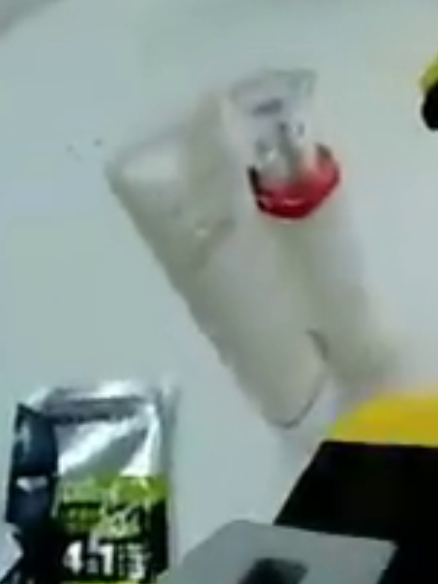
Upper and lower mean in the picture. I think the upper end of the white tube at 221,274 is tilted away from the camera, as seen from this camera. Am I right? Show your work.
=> Ends: upper 153,124; lower 304,417
Axis, lower to upper (right, down, forward): (-0.37, -0.68, -0.63)
Result: no
